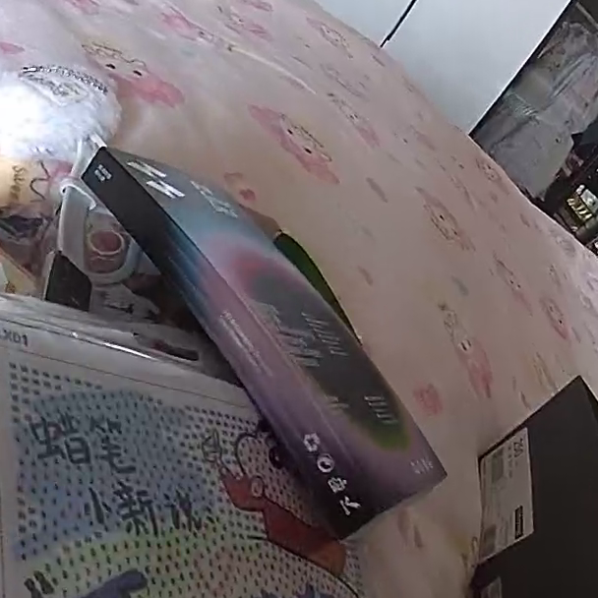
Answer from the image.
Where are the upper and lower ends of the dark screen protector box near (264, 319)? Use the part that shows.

(104, 145) and (398, 514)

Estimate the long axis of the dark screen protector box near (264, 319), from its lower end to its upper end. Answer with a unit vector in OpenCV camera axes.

[-0.62, -0.72, 0.31]

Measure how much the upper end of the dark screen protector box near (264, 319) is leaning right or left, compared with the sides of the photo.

38 deg left

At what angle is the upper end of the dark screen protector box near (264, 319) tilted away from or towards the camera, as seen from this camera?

22 deg away

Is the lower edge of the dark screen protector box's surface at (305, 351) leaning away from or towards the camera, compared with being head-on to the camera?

towards

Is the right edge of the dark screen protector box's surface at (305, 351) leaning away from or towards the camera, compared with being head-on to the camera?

away

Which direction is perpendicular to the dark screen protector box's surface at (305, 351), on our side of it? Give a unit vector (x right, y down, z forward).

[0.65, -0.68, -0.33]

